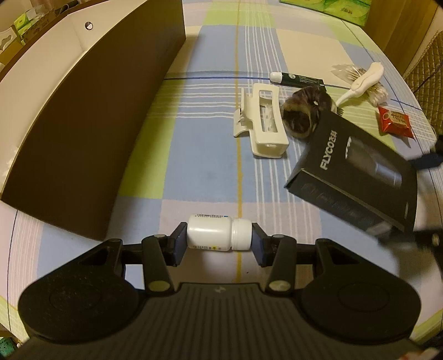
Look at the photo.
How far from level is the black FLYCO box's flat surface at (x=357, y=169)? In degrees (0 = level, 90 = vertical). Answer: 3°.
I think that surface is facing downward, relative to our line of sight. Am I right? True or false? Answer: False.
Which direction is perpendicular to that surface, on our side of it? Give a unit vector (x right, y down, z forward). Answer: [-0.04, -0.42, -0.91]
